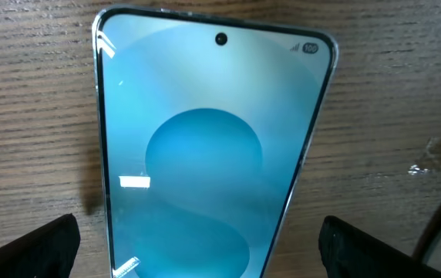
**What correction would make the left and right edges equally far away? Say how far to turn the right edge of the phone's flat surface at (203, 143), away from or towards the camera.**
turn it towards the camera by 5°

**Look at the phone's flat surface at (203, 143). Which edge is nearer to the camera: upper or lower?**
upper

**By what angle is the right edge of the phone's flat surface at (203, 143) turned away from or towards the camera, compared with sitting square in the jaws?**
away by 4°

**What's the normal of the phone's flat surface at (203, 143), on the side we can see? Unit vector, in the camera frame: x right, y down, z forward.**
(0.14, 0.43, -0.89)

